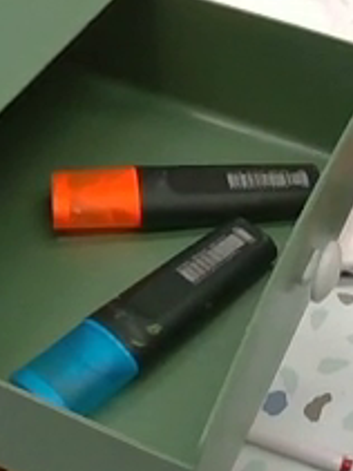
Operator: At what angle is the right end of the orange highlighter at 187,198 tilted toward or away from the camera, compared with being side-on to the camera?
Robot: away by 8°
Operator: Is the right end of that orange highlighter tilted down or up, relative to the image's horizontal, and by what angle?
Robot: up by 3°
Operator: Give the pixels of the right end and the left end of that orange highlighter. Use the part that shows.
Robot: 319,191 and 51,205
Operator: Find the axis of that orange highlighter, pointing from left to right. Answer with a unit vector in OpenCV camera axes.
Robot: [0.99, -0.06, 0.12]
